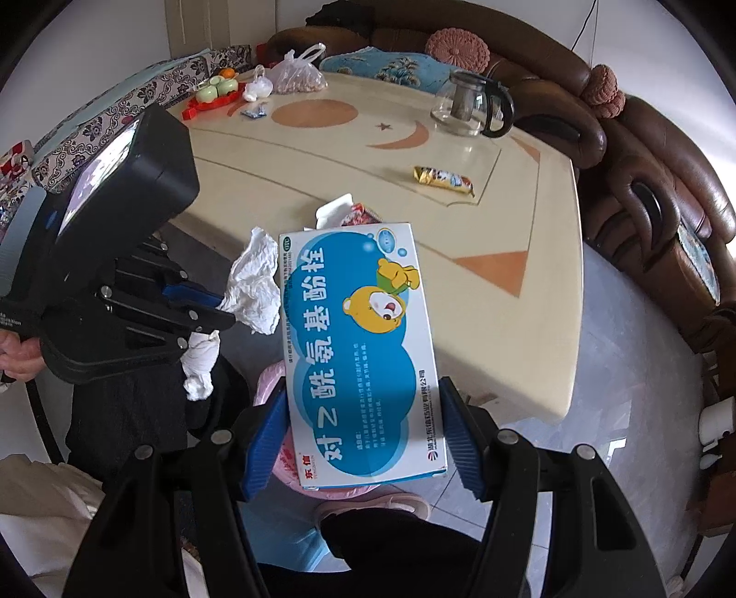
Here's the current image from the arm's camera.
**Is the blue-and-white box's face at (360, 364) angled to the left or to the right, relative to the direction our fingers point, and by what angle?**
to the right by 2°

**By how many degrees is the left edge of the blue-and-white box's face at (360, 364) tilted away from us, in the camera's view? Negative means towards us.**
-2

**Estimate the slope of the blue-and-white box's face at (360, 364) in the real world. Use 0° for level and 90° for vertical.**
13°

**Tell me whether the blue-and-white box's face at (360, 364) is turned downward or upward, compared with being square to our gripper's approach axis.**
upward

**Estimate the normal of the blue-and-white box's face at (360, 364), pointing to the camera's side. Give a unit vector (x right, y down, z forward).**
[0.05, -0.29, -0.96]

